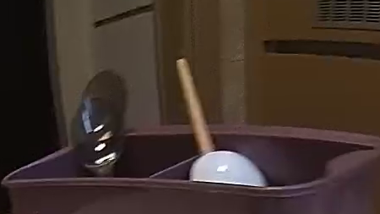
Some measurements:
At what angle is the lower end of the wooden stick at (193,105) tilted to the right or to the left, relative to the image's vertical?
16° right
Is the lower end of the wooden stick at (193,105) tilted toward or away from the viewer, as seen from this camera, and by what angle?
38° toward
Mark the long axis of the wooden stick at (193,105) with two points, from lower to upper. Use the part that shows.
(207,153) and (180,57)
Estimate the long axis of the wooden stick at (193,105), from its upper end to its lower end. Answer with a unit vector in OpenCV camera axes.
[0.23, 0.76, -0.60]
